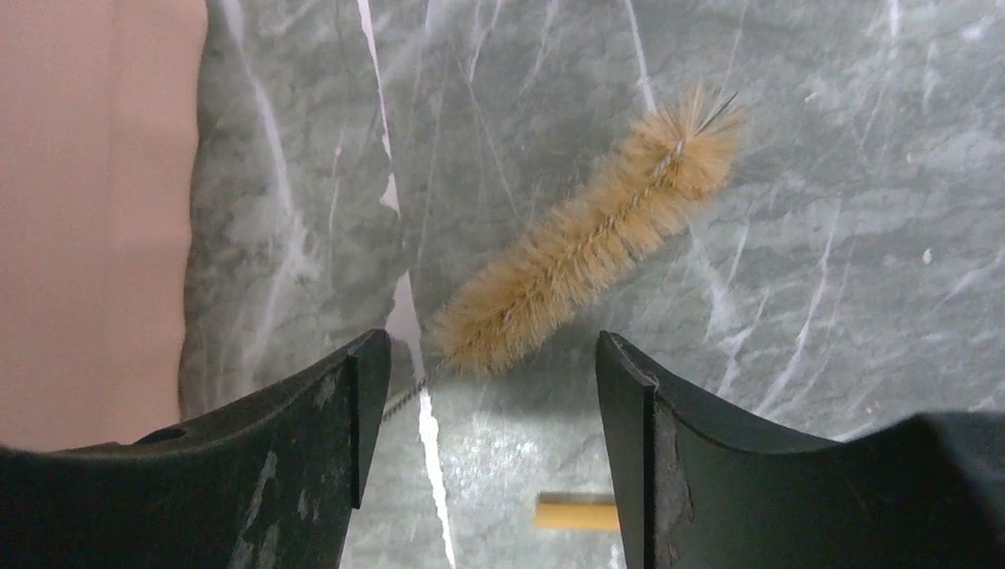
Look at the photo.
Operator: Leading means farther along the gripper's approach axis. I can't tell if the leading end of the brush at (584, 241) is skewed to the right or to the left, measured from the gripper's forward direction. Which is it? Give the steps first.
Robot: Ends: right (742, 103); left (442, 364)
Axis, left to right (right, down, forward): x=0.73, y=-0.65, z=-0.20
Fingers: x=0.02, y=-0.77, z=0.64
Result: To the right.
